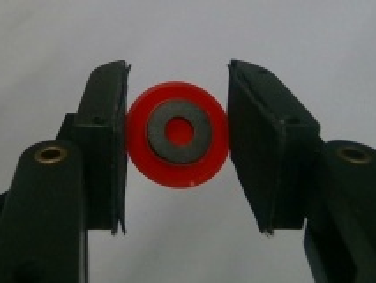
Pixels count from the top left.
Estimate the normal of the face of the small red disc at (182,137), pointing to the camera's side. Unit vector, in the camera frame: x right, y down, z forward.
(0.10, 0.09, -0.99)

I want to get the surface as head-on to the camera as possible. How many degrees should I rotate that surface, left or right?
turn it 5 degrees left

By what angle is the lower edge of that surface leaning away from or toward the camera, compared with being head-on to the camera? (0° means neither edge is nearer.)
4 degrees away from the camera

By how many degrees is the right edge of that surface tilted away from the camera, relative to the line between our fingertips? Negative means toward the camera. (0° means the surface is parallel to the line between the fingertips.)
-1

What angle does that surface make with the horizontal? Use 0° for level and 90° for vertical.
26 degrees

